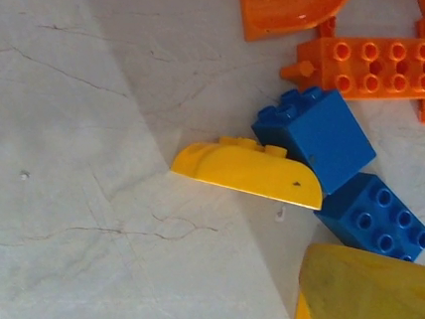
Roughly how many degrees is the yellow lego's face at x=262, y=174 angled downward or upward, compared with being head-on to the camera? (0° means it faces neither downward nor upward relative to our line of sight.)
8 degrees down
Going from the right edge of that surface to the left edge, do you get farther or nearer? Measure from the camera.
nearer
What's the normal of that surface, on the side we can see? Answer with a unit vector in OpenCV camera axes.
[0.42, 0.08, -0.90]
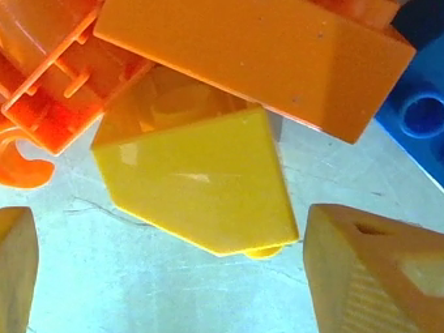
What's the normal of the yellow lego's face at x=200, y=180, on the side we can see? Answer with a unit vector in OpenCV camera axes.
[0.01, 0.55, -0.83]
